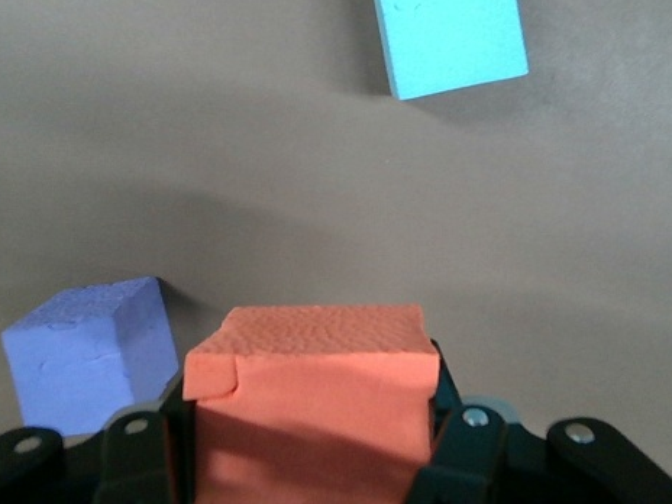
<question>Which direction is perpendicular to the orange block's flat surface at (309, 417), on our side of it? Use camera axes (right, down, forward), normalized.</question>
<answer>(-0.04, 0.08, -1.00)</answer>
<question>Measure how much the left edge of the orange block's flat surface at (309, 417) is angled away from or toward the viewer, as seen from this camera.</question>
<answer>5 deg away</answer>
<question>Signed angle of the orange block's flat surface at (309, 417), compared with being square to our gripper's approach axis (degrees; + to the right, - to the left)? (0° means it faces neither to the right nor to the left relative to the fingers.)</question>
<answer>-1</answer>
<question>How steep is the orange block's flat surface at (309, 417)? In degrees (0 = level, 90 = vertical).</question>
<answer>12 deg</answer>
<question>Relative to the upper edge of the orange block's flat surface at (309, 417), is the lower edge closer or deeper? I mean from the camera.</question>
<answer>deeper</answer>
